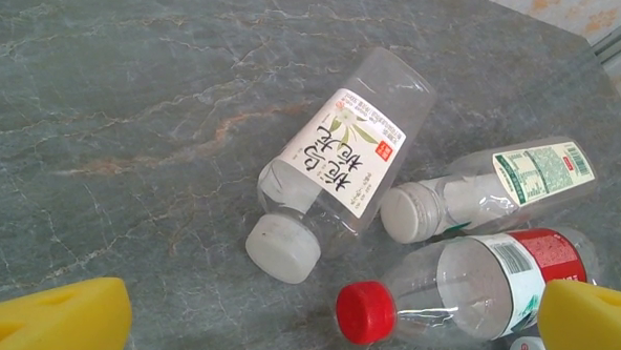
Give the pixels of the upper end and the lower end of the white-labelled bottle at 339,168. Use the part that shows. 407,63 and 269,274
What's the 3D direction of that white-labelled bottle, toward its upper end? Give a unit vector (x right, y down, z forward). x=0.49, y=-0.69, z=0.54
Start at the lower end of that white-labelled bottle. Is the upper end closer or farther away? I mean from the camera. farther away
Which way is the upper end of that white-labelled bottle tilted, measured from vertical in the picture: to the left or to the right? right
